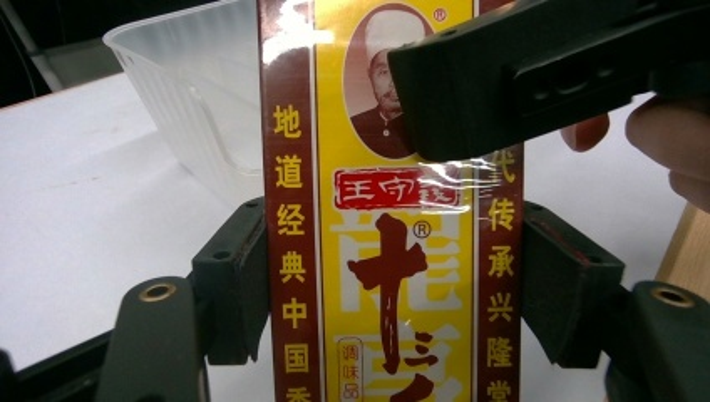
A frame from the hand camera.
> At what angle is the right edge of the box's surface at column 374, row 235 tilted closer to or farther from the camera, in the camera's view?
3 degrees farther from the camera.
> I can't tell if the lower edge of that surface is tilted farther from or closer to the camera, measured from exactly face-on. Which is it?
Farther from the camera.
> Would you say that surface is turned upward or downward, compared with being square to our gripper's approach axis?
Upward.
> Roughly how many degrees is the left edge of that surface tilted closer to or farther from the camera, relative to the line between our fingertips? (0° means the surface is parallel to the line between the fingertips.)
0 degrees.
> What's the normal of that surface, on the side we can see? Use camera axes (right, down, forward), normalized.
[0.00, 0.07, -1.00]
